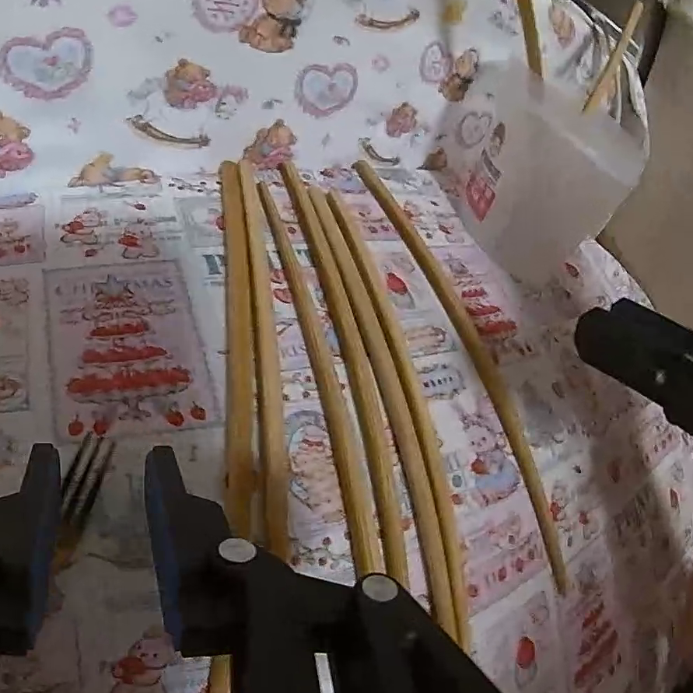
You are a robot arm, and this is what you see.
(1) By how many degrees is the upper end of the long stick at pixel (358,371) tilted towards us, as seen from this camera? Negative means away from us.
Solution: -33
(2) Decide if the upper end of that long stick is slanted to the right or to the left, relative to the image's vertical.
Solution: To the left
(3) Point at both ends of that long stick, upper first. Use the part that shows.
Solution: (284,164) and (398,587)
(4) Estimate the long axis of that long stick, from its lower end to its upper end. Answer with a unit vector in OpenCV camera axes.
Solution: (-0.25, -0.83, 0.49)
